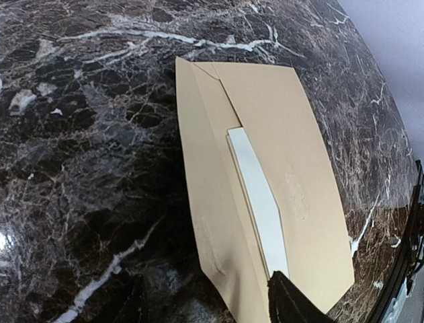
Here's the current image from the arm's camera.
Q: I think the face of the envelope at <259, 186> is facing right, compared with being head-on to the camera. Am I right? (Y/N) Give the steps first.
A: Normal (right, down, forward): (0.49, -0.24, -0.84)
Result: Y
